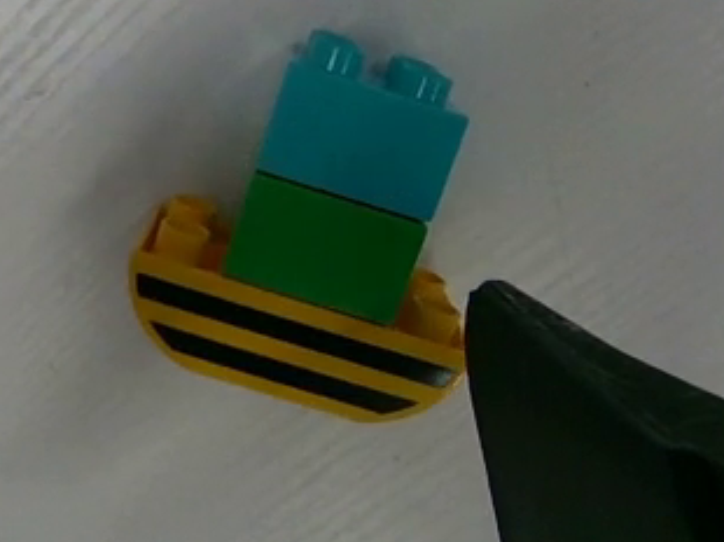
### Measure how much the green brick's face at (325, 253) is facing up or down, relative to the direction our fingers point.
Up by 36°

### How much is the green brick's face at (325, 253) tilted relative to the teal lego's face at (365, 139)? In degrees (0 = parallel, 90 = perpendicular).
1°

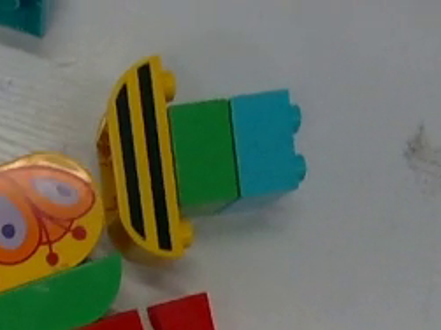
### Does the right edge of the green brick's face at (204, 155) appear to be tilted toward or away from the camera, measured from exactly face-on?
Away

